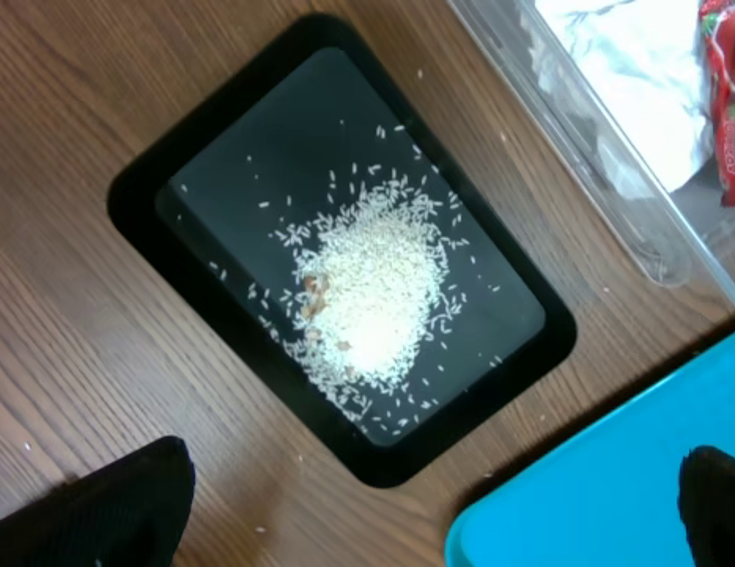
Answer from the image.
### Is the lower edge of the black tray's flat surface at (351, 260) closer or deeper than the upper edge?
Deeper

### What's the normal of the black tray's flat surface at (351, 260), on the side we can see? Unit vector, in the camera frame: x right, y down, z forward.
x=-0.07, y=0.20, z=-0.98

